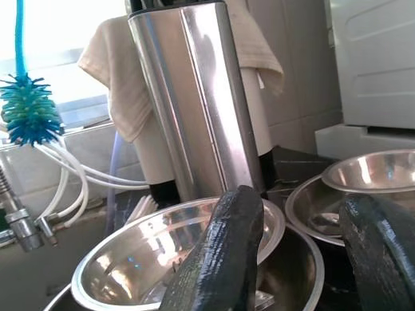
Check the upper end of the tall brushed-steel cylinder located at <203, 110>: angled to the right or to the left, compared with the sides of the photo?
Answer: left
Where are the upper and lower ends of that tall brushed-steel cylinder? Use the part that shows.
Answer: <174, 3> and <228, 201>
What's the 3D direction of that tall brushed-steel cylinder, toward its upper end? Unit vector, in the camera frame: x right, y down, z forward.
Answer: (-0.26, -0.95, -0.16)
